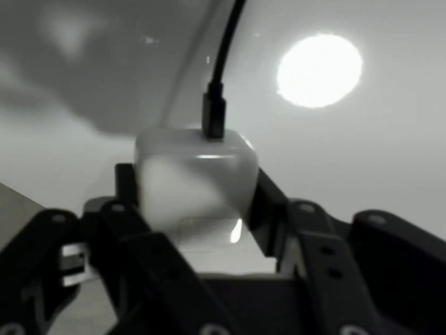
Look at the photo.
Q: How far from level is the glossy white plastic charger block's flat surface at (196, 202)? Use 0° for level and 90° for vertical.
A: 18°
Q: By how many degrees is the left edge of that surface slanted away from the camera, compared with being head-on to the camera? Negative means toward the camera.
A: -13
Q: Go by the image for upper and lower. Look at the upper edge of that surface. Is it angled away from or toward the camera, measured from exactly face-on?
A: toward the camera
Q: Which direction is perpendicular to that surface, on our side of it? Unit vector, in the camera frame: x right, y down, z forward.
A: x=0.27, y=0.37, z=-0.89
